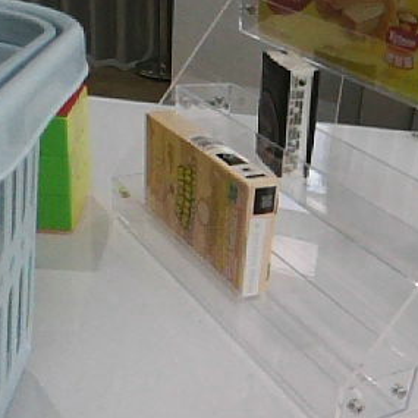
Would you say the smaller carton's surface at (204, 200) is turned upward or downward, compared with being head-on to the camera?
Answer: downward
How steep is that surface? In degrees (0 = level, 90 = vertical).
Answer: 89°
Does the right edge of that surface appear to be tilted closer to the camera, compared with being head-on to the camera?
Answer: yes
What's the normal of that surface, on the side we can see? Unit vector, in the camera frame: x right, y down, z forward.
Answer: x=-0.88, y=0.13, z=-0.46
